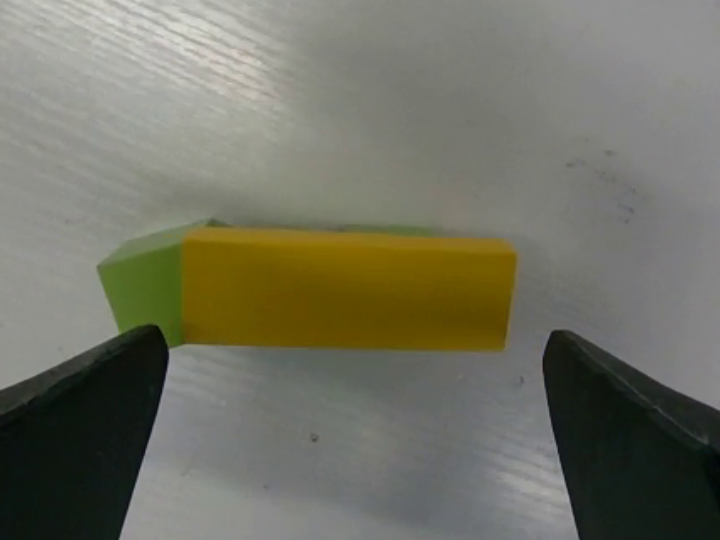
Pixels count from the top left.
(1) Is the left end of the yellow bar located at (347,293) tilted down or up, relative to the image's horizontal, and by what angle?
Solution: 3° up
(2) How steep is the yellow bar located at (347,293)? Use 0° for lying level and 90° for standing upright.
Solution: 0°
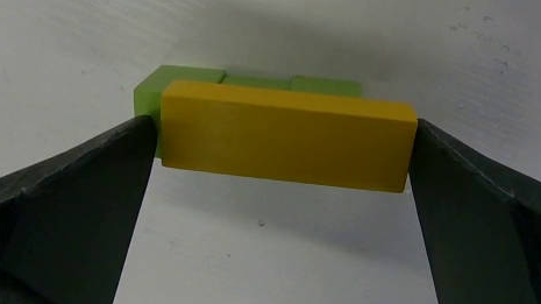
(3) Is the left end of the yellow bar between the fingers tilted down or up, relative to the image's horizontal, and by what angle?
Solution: 7° up
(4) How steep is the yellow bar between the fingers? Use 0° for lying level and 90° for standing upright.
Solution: 1°
